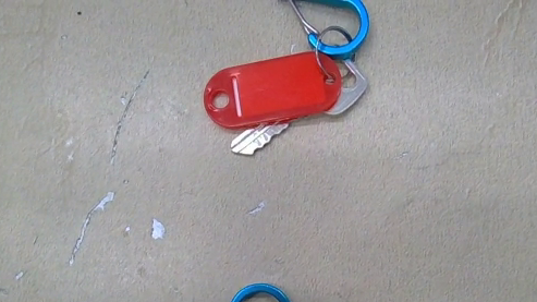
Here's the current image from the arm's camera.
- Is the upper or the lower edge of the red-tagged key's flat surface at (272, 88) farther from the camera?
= the upper edge
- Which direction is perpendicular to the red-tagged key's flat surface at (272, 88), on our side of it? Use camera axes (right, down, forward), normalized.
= (-0.13, -0.25, -0.96)
